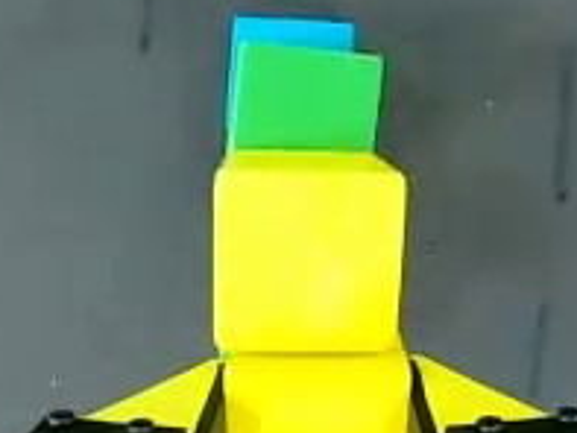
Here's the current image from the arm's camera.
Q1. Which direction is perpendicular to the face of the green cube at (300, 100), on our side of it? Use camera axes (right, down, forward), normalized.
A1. [0.04, 0.20, -0.98]

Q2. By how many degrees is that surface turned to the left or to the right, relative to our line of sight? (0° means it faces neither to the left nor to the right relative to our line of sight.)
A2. 3° right

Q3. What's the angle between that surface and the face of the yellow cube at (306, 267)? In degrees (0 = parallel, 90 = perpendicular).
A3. 4°

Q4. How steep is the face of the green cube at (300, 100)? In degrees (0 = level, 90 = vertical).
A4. 3°

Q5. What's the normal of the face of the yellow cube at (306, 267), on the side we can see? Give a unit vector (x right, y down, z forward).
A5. [0.01, 0.26, -0.97]

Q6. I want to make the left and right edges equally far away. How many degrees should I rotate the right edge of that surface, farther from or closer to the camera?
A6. turn it 2° closer to the camera

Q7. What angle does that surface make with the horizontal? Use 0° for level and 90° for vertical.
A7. 4°

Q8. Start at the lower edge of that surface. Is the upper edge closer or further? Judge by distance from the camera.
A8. closer

